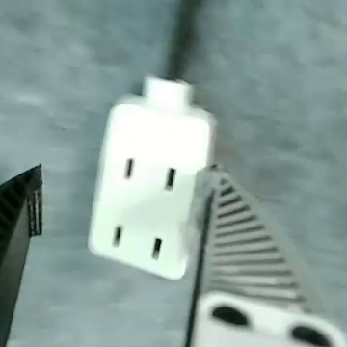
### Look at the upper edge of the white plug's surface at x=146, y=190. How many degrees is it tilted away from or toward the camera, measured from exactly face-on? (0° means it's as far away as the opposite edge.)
18° toward.

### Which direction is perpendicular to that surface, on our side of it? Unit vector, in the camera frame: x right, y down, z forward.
(-0.06, 0.28, -0.96)

